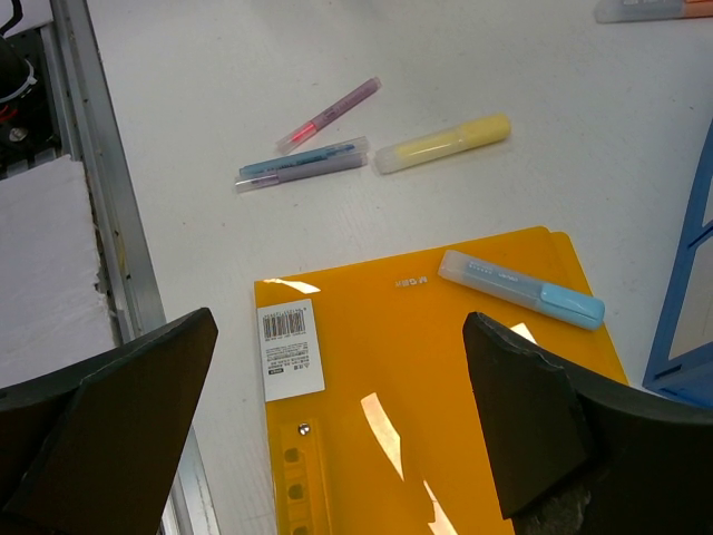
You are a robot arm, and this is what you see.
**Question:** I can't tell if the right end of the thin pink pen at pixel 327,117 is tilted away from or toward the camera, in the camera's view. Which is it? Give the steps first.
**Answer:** Ends: right 379,80; left 277,152
Axis, left to right (right, down, forward): [0.77, -0.62, 0.18]
Result: Away.

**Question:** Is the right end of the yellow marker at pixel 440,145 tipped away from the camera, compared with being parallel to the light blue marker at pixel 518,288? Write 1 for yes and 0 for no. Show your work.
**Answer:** Ends: right 510,123; left 375,165
Axis, left to right (right, down, forward): [0.96, -0.29, -0.07]
Other ends: right 604,318; left 441,261
Other axis, left to right: [0.90, 0.34, -0.29]
Result: 1

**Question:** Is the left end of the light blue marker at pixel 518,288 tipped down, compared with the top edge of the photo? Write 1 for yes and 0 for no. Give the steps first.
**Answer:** Ends: left 441,261; right 604,318
Result: 0

